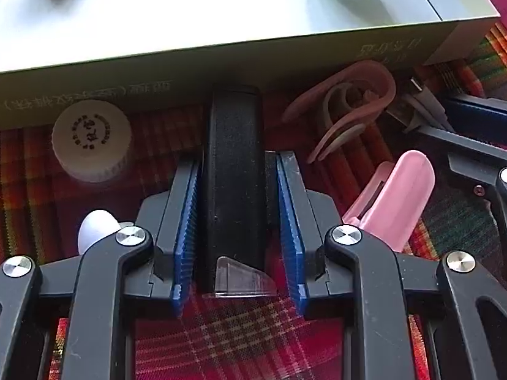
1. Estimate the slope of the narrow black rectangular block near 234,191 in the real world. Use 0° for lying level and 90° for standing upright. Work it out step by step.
Ends: upper 234,89; lower 234,292
Axis, lower to upper (right, down, forward): [-0.02, -0.96, 0.28]
Up: [0.17, -0.30, -0.94]
Result: 1 degree.
